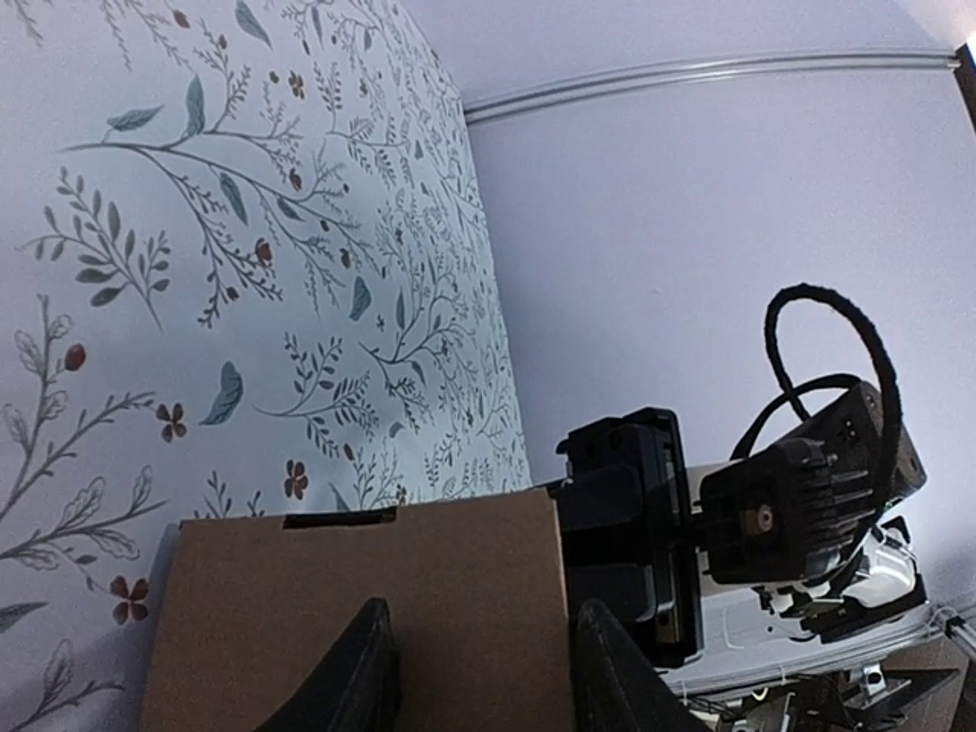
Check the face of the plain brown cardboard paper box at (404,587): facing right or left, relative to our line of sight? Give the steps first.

Normal (right, down, forward): x=-0.24, y=-0.59, z=-0.77
Result: left

